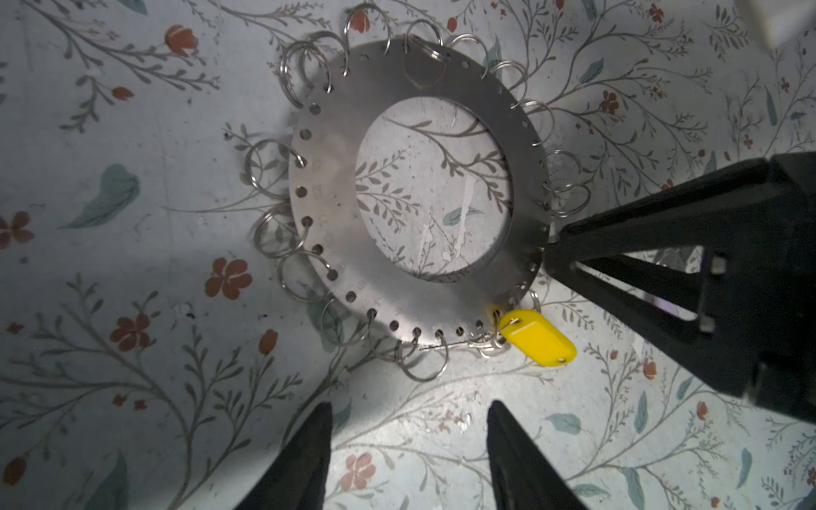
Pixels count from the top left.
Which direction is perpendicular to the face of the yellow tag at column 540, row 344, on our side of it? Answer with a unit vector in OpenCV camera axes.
x=-0.07, y=0.44, z=-0.90
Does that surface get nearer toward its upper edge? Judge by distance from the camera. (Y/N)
Y
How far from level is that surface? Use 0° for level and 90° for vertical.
37 degrees
